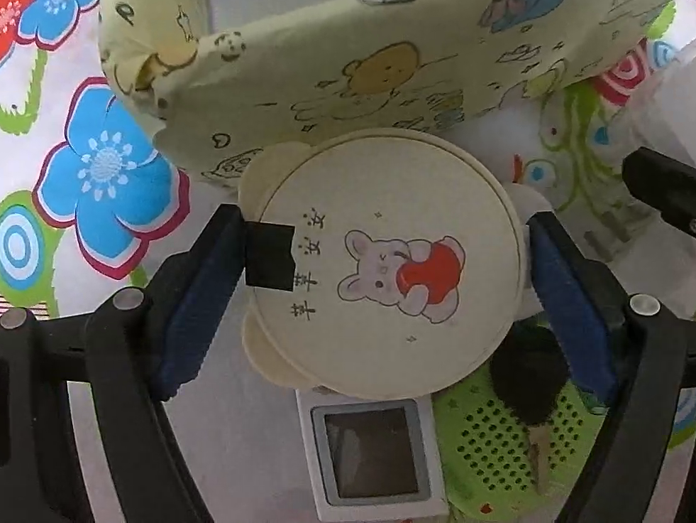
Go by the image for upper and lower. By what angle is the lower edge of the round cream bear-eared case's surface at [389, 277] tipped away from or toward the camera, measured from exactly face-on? 5° away
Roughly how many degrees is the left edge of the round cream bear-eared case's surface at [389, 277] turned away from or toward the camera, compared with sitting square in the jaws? 1° away
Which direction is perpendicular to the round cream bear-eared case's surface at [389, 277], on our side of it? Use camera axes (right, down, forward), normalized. (-0.08, 0.05, -1.00)
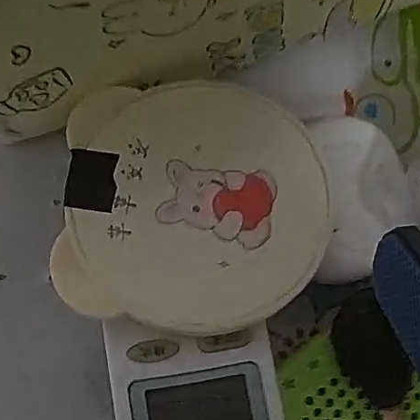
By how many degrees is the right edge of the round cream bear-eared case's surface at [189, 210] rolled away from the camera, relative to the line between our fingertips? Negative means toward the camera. -2
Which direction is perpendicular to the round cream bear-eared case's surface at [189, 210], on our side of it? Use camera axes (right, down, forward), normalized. (0.09, -0.28, -0.96)
